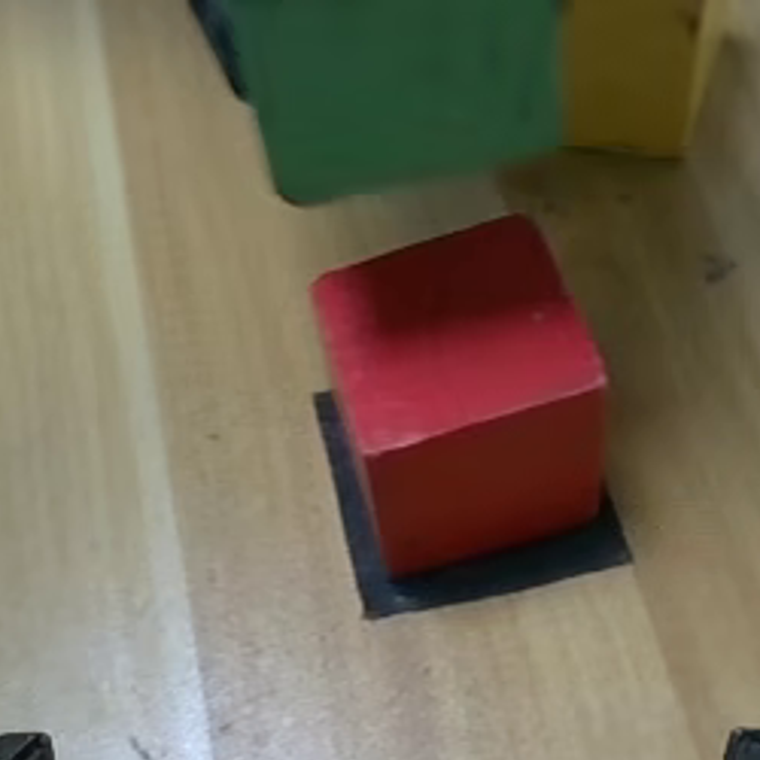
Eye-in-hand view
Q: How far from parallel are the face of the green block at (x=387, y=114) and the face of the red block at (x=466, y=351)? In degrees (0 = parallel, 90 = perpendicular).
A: 77°
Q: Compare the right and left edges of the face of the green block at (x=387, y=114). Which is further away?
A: Right
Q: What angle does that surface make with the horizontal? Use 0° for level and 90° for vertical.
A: 78°
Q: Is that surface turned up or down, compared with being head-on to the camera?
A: Down
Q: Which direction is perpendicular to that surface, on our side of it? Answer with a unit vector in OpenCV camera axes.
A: (0.14, 0.60, -0.79)
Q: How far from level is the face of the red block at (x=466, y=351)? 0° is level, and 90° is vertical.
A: 1°
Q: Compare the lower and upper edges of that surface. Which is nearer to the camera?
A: Lower
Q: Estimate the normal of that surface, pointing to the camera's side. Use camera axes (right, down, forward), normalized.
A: (-0.09, -0.62, -0.78)
